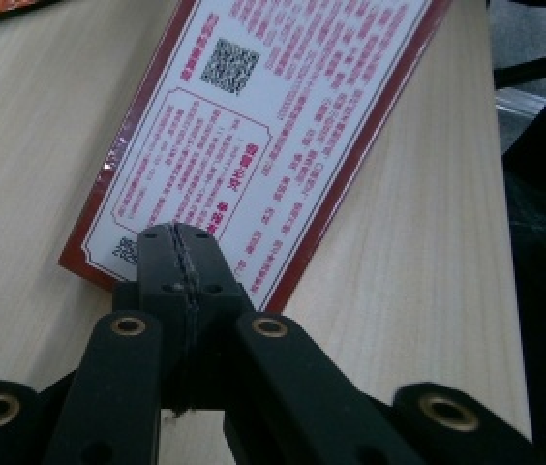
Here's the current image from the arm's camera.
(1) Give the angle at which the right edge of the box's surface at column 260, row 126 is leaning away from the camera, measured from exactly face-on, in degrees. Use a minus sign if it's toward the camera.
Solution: 7
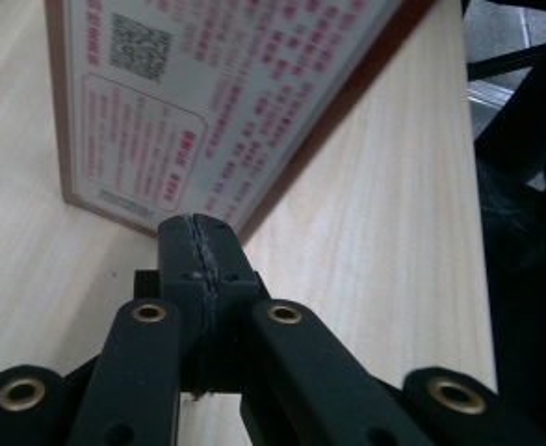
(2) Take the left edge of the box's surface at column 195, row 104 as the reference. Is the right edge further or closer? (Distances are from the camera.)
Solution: Closer.
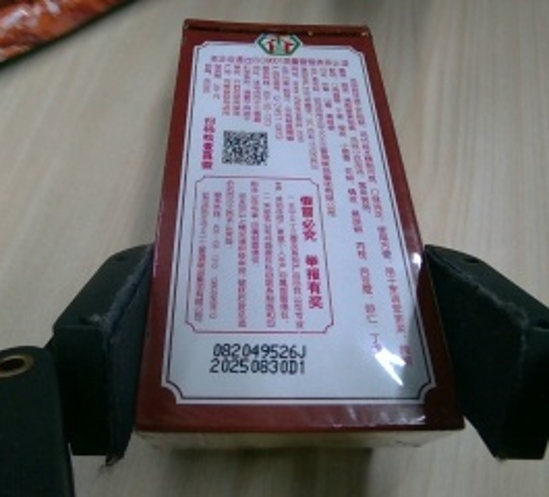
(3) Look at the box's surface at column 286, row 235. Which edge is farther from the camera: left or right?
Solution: Right.
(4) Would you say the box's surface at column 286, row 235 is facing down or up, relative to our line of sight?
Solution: Up.
